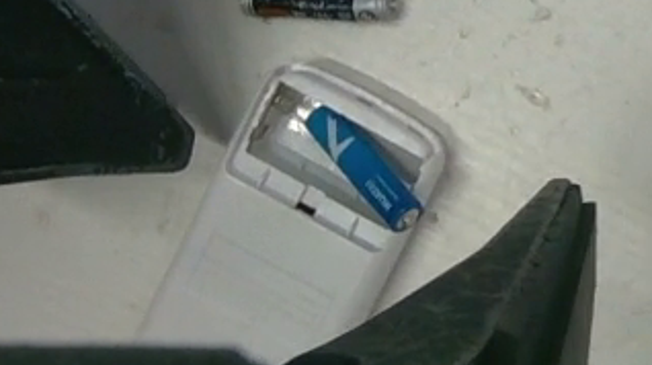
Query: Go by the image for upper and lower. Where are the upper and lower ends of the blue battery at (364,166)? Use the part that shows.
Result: (314,107) and (414,224)
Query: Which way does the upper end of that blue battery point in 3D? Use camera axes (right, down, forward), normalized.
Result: [-0.56, -0.71, 0.44]
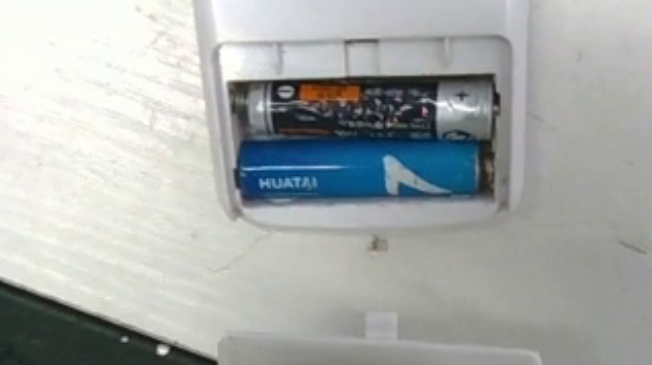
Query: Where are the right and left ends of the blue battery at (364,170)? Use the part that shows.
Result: (490,171) and (236,170)
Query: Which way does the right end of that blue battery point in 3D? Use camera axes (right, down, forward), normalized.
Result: [0.99, 0.00, -0.12]
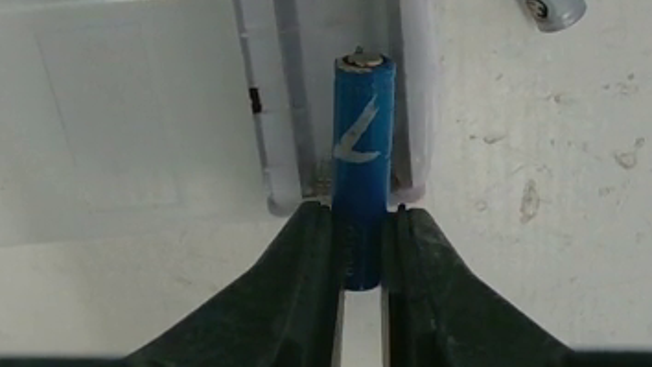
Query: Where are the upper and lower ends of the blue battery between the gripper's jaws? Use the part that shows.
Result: (367,51) and (356,290)
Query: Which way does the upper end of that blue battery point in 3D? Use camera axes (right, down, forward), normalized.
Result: [0.03, -0.93, -0.37]
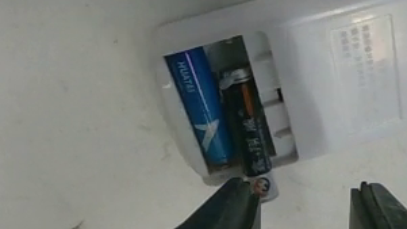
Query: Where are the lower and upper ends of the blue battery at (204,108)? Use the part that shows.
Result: (223,166) and (184,50)
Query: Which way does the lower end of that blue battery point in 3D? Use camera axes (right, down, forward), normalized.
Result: [0.25, 0.75, 0.61]
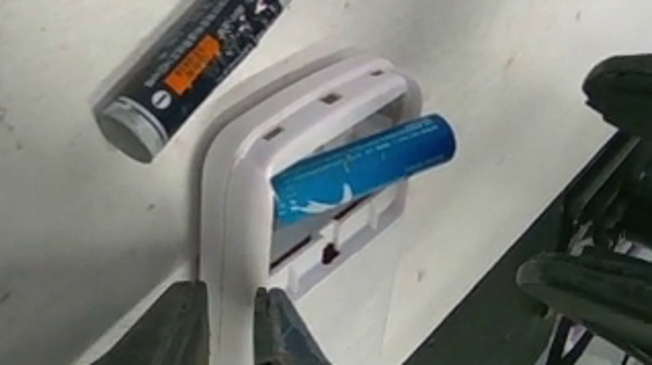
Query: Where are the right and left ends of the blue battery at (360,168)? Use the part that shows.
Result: (452,131) and (269,204)
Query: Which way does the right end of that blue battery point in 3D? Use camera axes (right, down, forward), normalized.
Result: [0.78, -0.31, 0.55]
